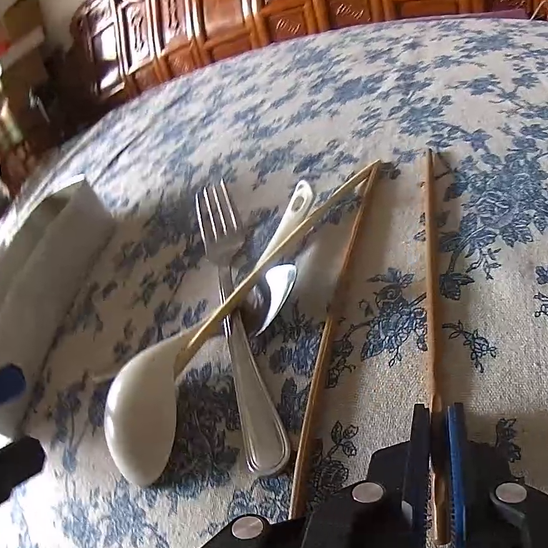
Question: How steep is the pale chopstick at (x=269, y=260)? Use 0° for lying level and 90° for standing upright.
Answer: 4 degrees

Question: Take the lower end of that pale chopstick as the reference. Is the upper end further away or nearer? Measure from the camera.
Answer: further away

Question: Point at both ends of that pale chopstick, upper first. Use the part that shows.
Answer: (x=378, y=160) and (x=171, y=372)

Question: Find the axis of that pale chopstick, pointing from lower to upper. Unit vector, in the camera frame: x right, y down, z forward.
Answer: x=0.65, y=-0.66, z=0.37

